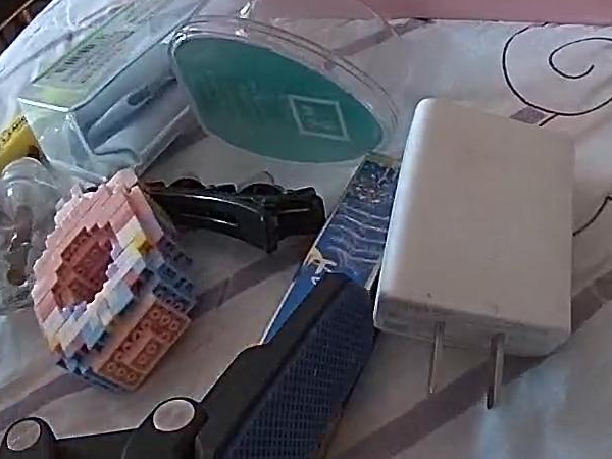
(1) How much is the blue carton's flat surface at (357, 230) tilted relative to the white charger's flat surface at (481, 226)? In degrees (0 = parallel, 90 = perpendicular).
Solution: 26 degrees.
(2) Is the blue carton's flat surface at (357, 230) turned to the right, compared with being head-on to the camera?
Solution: No.
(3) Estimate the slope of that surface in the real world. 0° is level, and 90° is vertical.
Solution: 3 degrees.
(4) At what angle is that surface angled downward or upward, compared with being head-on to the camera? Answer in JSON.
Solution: {"direction": "up", "degrees": 37}
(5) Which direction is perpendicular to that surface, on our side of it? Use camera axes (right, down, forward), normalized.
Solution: (-0.36, -0.57, -0.74)
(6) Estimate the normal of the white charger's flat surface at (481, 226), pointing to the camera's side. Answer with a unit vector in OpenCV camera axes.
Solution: (0.04, -0.44, -0.90)
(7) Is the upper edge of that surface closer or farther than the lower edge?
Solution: Farther.
